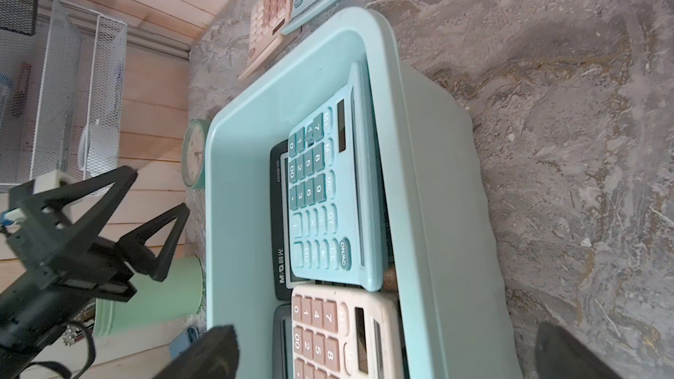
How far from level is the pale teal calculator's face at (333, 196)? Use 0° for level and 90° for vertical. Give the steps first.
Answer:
Normal (right, down, forward): [-0.87, 0.02, -0.50]
Up: [-0.76, -0.02, -0.64]
Result: 10 degrees.
